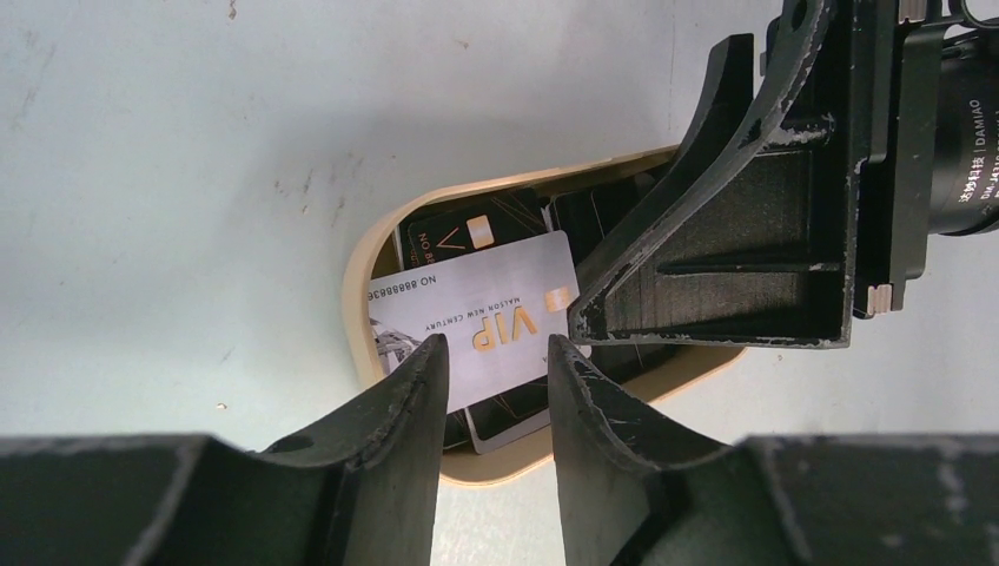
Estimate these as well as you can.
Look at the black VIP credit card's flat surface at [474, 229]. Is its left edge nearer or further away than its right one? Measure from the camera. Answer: nearer
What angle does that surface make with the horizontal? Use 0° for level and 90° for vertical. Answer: 6°
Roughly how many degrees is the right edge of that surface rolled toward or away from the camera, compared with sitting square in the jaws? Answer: 24° away from the camera
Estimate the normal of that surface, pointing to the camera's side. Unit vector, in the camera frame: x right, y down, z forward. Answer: x=0.40, y=0.08, z=-0.91
